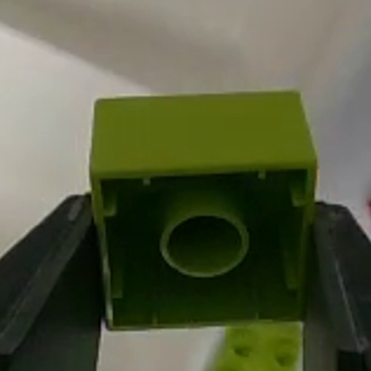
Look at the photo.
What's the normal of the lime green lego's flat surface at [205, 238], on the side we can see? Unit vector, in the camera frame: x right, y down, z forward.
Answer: x=0.04, y=0.57, z=-0.82
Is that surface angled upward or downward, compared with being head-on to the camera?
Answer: Down
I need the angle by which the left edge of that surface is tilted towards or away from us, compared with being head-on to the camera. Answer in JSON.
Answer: {"direction": "towards", "degrees": 4}
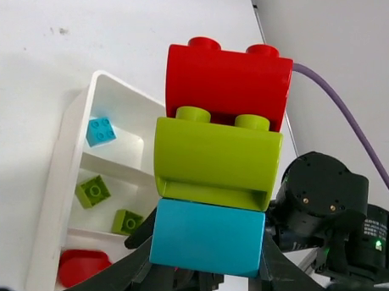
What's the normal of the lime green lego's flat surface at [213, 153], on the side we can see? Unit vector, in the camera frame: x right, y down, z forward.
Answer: x=-0.17, y=0.21, z=-0.96
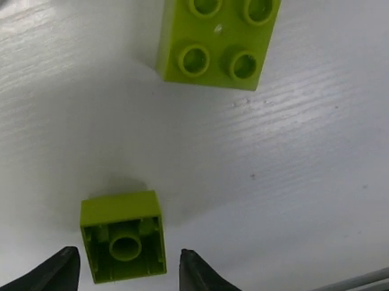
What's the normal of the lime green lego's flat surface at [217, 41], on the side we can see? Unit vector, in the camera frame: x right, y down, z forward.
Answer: x=0.23, y=0.43, z=-0.87
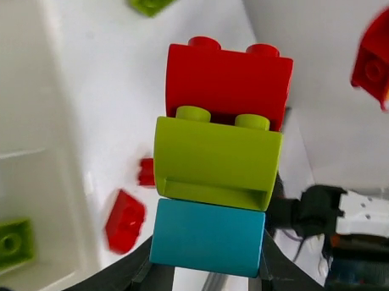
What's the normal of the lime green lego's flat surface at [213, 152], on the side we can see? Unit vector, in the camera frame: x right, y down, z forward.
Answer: x=-0.23, y=0.33, z=-0.92
